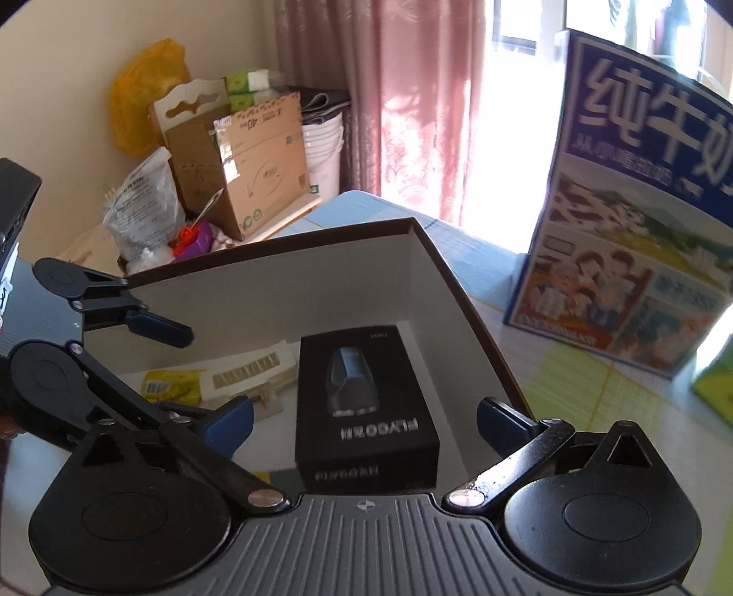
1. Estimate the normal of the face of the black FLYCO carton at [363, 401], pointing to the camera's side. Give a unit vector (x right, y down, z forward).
(-0.09, -0.88, -0.47)
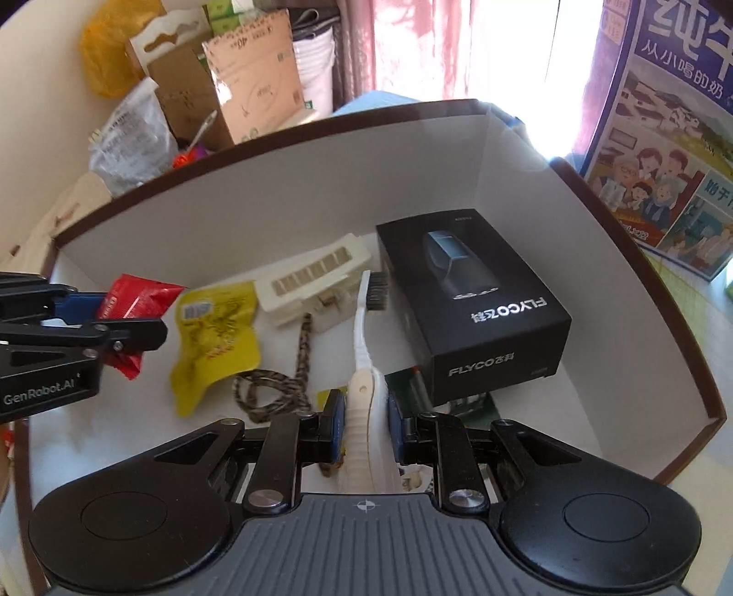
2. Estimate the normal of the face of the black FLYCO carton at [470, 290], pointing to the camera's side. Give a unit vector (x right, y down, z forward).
(-0.15, -0.73, -0.67)
